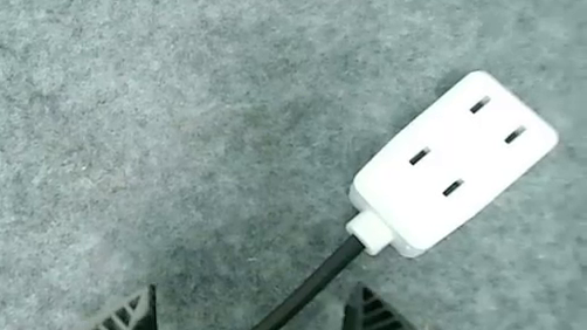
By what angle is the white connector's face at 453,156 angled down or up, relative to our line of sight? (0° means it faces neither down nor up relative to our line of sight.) up by 20 degrees
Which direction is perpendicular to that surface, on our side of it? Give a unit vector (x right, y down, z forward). x=-0.05, y=-0.33, z=-0.94
